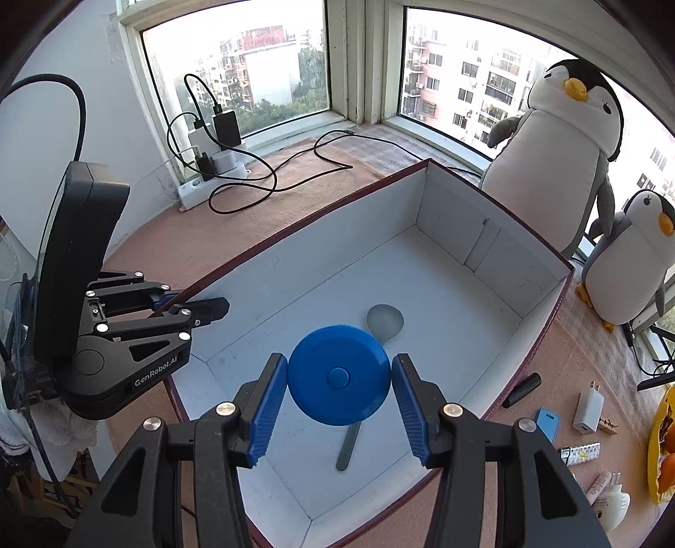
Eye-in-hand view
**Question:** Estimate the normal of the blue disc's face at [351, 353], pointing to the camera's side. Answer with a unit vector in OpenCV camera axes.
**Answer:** x=-0.06, y=-0.20, z=-0.98

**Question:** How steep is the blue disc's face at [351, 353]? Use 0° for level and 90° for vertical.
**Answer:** 24°

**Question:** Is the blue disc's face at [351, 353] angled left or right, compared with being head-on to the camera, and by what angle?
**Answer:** 0°

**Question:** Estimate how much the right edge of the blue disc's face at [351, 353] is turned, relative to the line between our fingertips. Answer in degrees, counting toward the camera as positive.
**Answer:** 3

